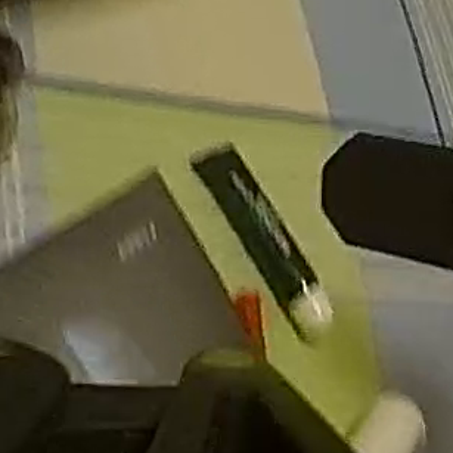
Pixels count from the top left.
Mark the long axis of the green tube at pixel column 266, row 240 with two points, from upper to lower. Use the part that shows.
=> column 207, row 146 and column 321, row 337
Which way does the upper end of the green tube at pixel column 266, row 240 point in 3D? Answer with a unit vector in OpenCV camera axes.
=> [-0.54, -0.80, 0.25]
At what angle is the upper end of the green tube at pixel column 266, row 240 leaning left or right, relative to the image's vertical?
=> left by 31 degrees
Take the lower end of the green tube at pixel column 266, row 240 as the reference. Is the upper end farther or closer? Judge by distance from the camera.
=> farther
